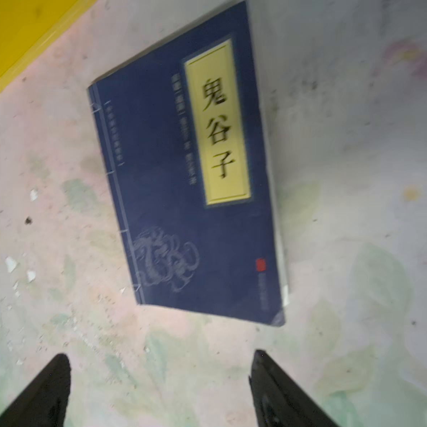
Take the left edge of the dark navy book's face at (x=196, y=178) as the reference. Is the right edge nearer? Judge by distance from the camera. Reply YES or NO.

YES

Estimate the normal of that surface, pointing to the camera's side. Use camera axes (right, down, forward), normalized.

[-0.25, 0.19, -0.95]

